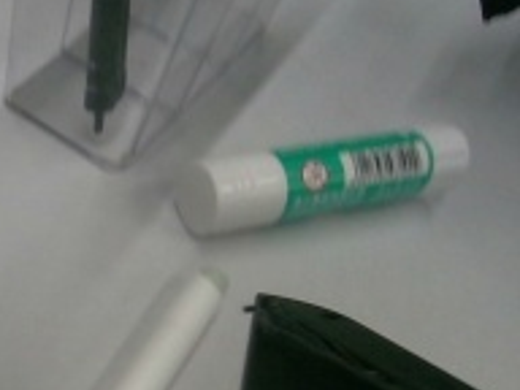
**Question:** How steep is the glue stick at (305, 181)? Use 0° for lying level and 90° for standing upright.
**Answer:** 1 degree.

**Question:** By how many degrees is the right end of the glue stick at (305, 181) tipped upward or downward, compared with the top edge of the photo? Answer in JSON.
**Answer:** {"direction": "up", "degrees": 10}

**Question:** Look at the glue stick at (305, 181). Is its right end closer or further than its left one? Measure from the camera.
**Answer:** Further.

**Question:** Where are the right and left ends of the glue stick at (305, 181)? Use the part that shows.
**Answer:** (468, 152) and (176, 204)

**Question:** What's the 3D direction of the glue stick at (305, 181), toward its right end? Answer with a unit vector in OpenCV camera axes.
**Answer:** x=0.80, y=-0.13, z=0.58

